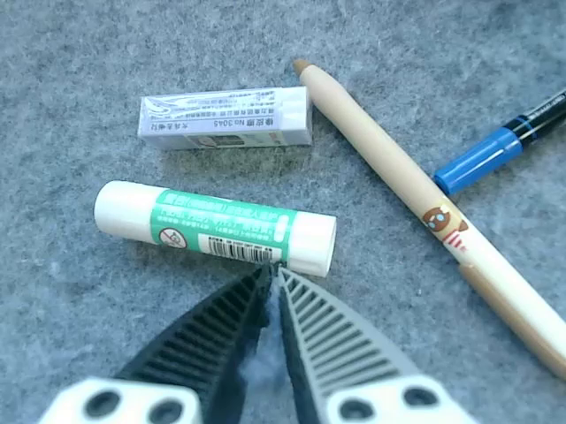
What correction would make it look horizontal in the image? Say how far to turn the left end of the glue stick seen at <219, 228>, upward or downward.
Turn it 10° down.
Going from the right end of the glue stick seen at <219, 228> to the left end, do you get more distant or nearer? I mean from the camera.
More distant.
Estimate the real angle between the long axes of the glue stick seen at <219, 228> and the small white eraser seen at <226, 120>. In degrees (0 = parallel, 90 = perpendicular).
9°.
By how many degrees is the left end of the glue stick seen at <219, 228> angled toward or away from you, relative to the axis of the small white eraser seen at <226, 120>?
1° away.
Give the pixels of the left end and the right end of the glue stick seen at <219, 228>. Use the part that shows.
<94, 205> and <332, 249>
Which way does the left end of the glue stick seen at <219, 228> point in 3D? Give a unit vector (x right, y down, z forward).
x=-0.96, y=-0.16, z=0.22
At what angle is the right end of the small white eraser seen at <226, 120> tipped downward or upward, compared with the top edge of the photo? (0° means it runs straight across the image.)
3° up.
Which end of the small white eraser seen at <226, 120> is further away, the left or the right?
Left.
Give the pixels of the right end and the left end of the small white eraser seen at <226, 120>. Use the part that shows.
<311, 116> and <136, 124>
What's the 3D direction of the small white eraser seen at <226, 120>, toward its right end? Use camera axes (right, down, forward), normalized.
x=0.98, y=0.00, z=-0.19
